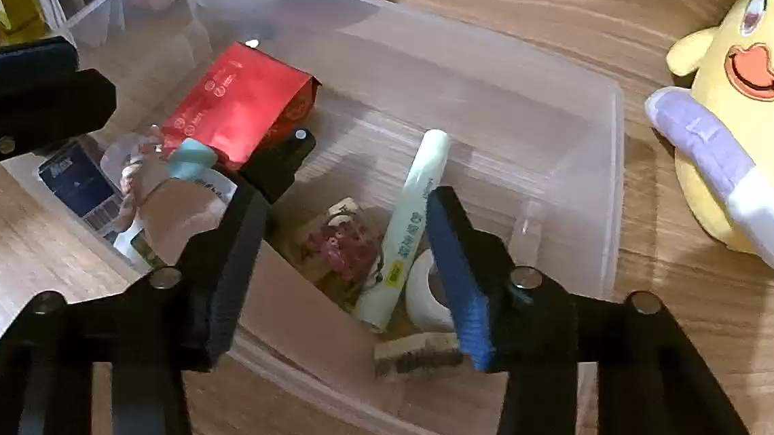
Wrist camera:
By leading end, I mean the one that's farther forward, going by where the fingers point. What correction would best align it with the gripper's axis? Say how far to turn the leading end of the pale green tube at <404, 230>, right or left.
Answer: turn it left by 23°
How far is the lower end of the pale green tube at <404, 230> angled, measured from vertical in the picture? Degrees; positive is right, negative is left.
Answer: -18
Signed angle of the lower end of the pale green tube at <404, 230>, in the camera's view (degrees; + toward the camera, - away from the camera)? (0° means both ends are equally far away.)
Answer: 32
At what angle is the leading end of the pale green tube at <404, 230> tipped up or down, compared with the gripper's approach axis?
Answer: up by 28°
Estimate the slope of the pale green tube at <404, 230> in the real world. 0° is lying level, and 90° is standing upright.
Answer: 3°
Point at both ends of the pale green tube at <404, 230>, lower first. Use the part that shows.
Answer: <369, 330> and <436, 129>
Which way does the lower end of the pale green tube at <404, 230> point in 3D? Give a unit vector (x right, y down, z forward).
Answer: [-0.29, 0.81, -0.51]
